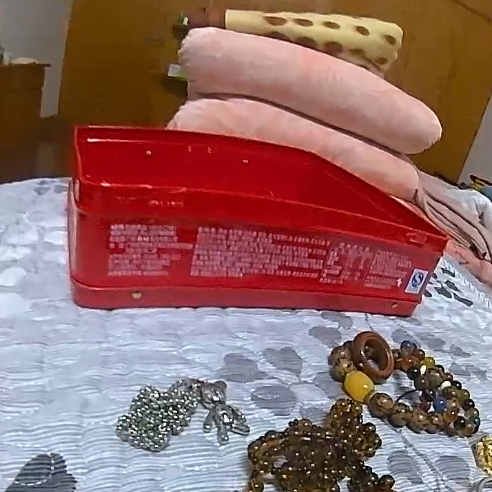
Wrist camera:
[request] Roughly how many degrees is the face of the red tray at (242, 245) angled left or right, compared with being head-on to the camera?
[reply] 22° right.
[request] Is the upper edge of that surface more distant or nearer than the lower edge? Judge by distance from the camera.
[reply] Nearer.
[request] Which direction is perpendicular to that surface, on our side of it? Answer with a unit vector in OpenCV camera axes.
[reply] (0.35, 0.41, -0.84)
